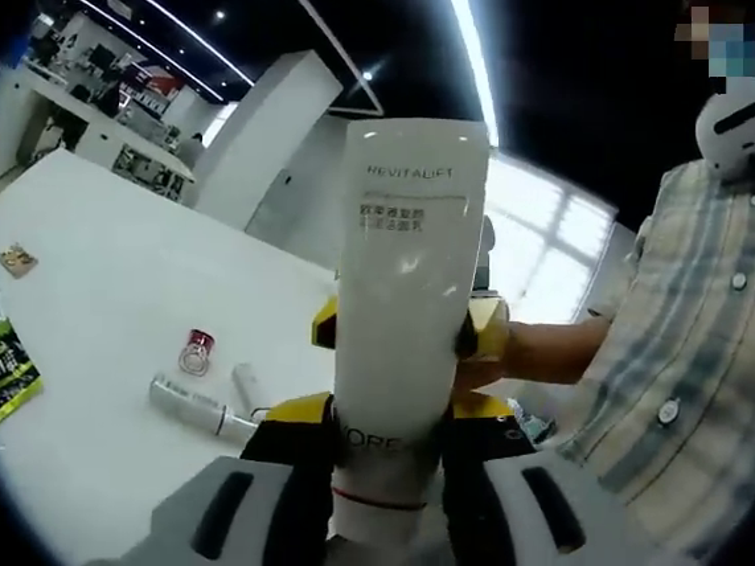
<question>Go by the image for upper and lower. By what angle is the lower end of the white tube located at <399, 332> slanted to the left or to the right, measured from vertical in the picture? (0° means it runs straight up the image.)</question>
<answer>To the left by 7°.</answer>
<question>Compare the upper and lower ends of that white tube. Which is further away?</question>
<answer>The lower end.</answer>
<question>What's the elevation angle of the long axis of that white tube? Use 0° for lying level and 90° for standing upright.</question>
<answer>64°.</answer>
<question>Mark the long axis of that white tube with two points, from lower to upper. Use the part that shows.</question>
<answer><369, 542> and <419, 115></answer>
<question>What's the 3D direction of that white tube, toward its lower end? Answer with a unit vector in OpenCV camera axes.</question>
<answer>[-0.10, 0.99, 0.07]</answer>
